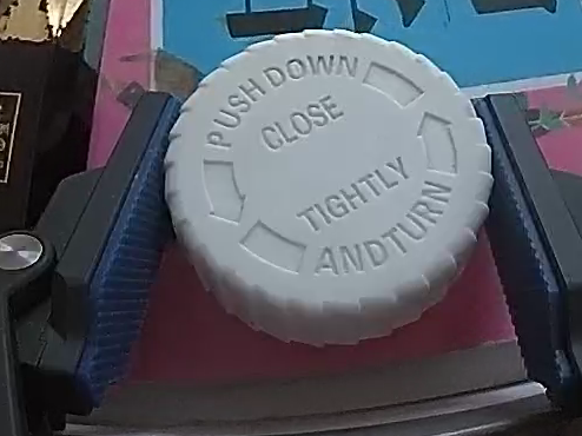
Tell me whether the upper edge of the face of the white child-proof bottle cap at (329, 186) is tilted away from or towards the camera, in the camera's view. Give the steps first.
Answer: Normal (right, down, forward): x=0.04, y=-0.30, z=-0.95
Result: Away
